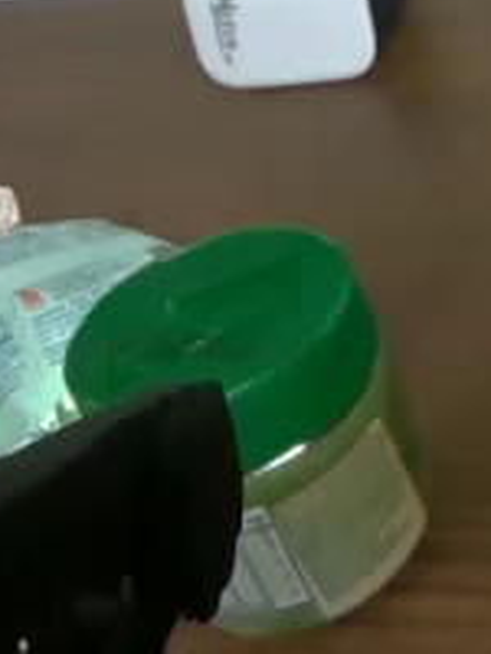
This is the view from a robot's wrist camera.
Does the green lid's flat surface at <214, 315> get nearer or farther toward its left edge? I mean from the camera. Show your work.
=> Normal (right, down, forward): x=-0.31, y=-0.73, z=-0.61
Result: farther
